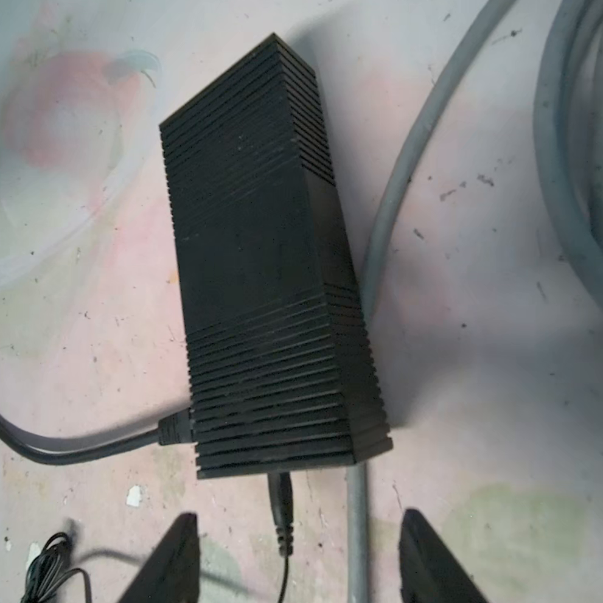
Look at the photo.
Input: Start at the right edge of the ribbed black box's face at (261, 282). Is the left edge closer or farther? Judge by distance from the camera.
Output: farther
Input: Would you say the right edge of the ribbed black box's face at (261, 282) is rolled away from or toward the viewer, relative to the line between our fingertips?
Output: toward
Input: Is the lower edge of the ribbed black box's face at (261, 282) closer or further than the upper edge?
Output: closer
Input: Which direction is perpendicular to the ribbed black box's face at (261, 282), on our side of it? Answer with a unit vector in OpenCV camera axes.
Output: x=-0.51, y=-0.10, z=-0.85
